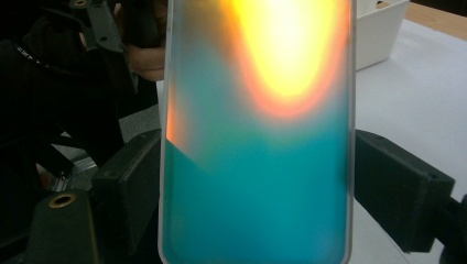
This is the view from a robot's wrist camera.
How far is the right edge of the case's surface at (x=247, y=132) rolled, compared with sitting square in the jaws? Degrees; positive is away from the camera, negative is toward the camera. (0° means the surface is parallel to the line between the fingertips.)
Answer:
-5
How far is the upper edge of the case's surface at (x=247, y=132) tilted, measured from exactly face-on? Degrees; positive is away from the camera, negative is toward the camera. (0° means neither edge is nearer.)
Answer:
1
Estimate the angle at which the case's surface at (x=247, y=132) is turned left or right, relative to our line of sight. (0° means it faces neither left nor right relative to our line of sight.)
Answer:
2° left.
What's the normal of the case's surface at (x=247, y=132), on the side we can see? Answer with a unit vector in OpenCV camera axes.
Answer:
[-0.09, -0.02, -1.00]
